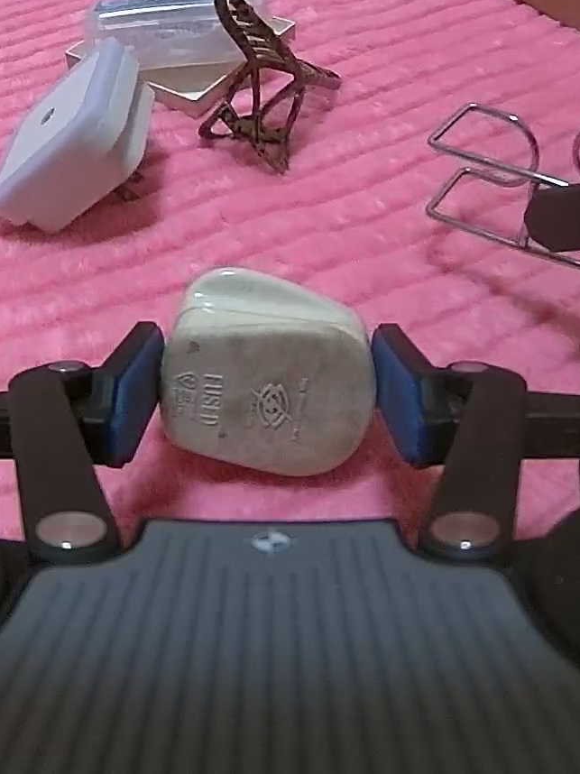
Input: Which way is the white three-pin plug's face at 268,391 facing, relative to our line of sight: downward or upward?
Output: Down.
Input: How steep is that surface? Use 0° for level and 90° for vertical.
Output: 61 degrees.
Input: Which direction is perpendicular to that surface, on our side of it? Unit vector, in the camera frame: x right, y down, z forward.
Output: (-0.02, 0.48, -0.88)
